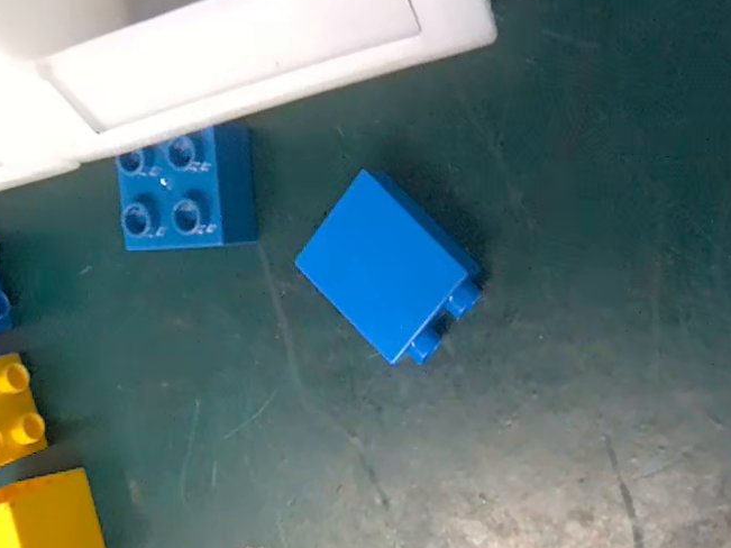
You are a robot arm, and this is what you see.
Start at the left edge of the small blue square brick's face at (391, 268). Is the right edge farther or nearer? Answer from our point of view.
nearer
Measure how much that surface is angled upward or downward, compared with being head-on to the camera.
down by 2 degrees
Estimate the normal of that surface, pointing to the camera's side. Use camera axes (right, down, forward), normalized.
[-0.36, 0.04, -0.93]
